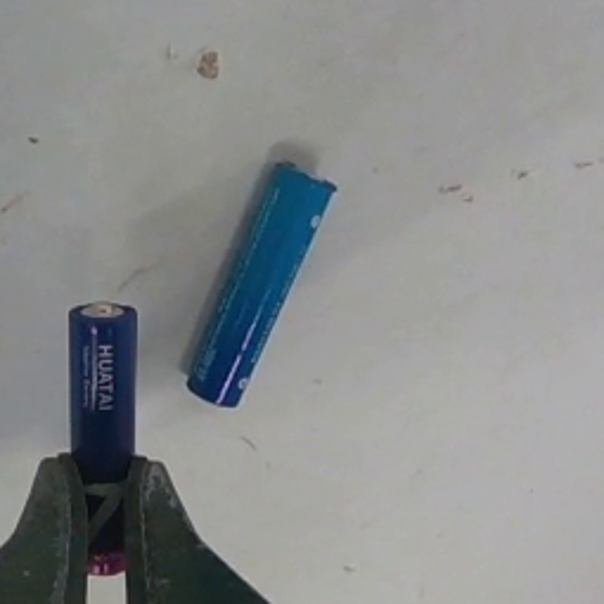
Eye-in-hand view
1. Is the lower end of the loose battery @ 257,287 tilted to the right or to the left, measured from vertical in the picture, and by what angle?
left by 23 degrees
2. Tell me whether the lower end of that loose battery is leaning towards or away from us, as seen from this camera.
away
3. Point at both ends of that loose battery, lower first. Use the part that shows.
208,401 and 307,169
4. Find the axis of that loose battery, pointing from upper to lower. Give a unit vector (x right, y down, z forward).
x=-0.39, y=0.90, z=0.20
